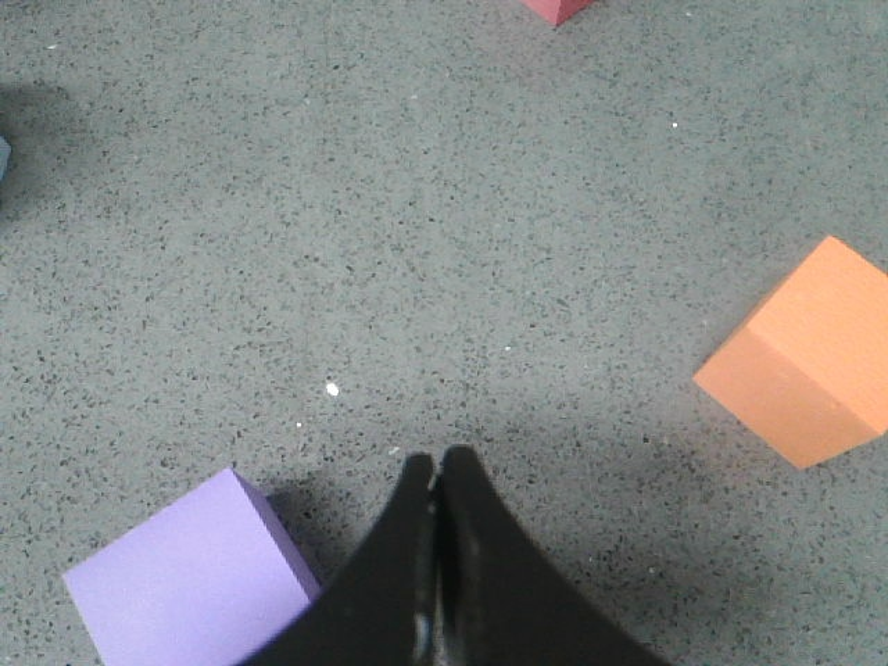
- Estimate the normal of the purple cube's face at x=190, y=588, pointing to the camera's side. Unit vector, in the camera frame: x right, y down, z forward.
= [0.05, -0.38, -0.92]
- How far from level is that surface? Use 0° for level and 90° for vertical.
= 1°
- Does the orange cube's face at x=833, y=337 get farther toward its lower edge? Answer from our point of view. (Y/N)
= N
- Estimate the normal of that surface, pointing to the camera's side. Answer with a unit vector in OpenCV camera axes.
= [0.01, -0.40, -0.92]
